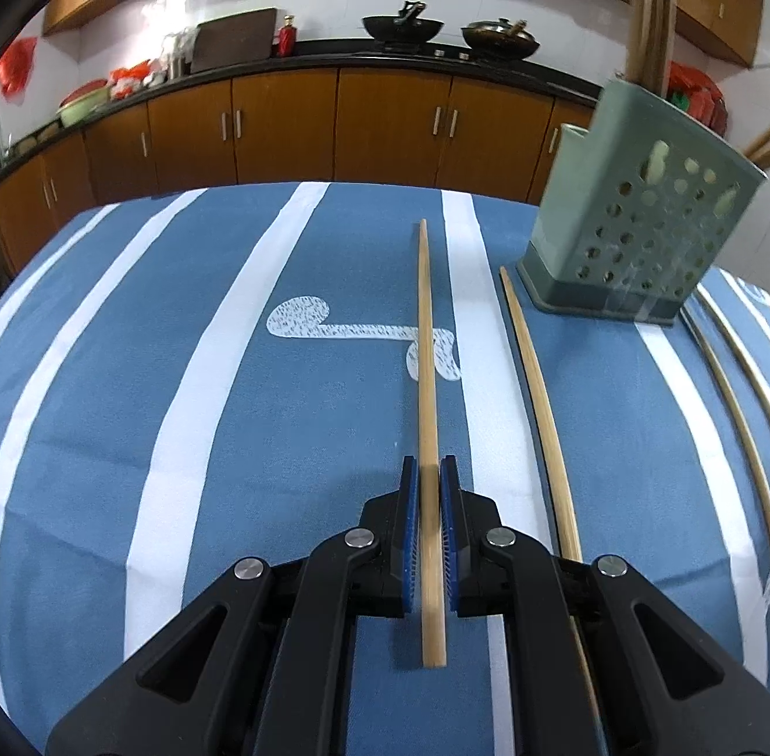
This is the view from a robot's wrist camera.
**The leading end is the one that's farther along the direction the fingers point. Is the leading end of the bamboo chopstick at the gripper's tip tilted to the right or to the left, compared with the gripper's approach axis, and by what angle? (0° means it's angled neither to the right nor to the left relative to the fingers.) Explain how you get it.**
Ends: upper (422, 219); lower (435, 667)
Axis, lower to upper (right, down, forward): x=0.05, y=-0.76, z=0.65
Fingers: x=0.11, y=-0.27, z=0.96
Result: Left by 2°

